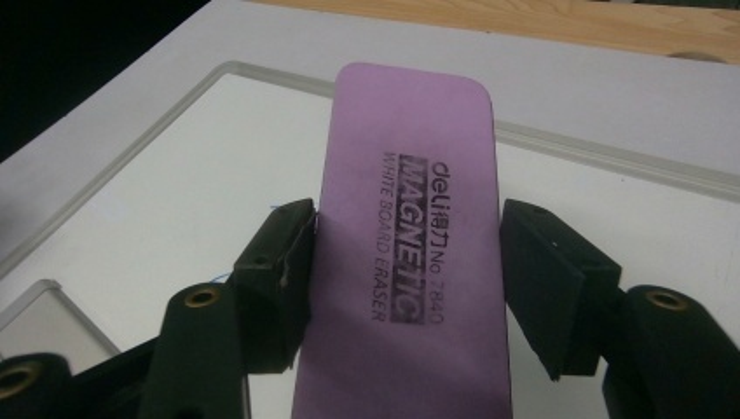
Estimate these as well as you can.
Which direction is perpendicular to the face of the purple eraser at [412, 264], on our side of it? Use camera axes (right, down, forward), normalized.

x=0.03, y=-0.36, z=-0.93

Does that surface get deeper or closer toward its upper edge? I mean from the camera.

Deeper

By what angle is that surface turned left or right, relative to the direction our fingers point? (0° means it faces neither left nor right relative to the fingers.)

Right by 1 degree

